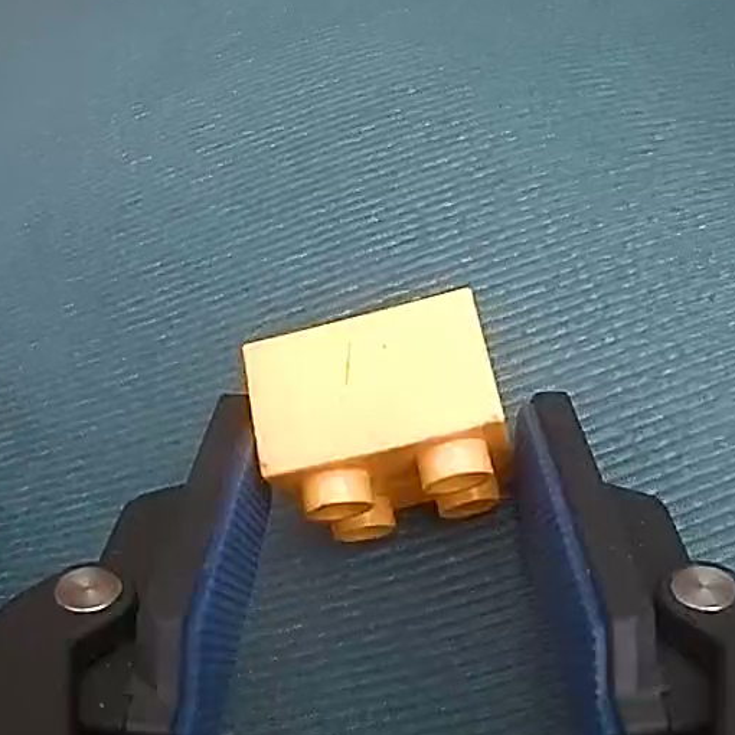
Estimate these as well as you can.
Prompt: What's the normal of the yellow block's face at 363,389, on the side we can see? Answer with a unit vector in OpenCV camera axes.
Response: x=-0.13, y=-0.32, z=-0.94

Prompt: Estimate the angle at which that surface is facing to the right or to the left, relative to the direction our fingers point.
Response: 9 degrees left

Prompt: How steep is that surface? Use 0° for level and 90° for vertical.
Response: 16 degrees

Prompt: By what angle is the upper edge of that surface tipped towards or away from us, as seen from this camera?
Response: 18 degrees away

